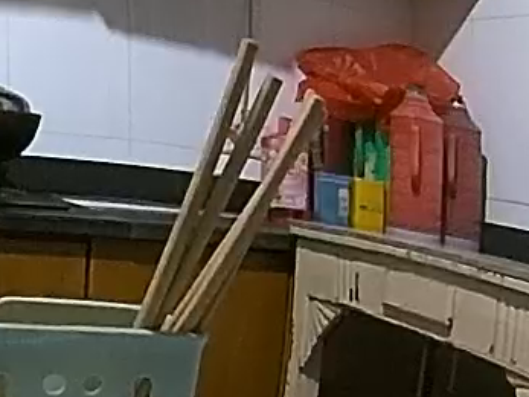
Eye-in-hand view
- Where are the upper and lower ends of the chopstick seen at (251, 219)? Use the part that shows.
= (319, 100) and (178, 335)
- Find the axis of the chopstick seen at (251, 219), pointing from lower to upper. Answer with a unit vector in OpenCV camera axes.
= (0.55, -0.84, 0.00)
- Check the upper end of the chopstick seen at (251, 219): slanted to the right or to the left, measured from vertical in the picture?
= To the right.
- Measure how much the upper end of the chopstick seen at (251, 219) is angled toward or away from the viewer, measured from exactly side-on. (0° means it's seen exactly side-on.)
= 1 degree toward the viewer.
